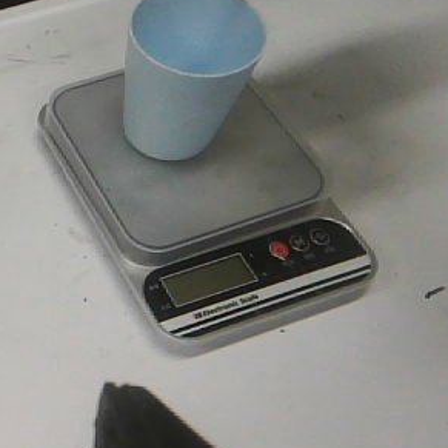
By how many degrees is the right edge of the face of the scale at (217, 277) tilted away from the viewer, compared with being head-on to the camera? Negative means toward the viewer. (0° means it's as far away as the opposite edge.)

20

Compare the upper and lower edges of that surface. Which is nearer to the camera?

Lower.

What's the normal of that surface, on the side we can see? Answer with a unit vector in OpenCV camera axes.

[0.31, -0.51, -0.80]

